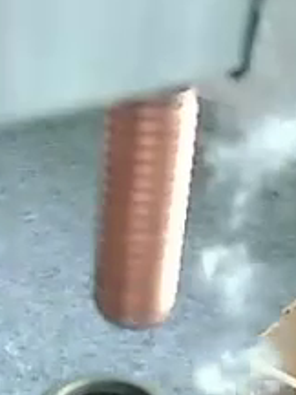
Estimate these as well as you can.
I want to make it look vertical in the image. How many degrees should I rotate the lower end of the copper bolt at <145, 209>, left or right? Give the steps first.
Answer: Ends: lower <135, 328>; upper <156, 86>
Result: turn it right by 5°
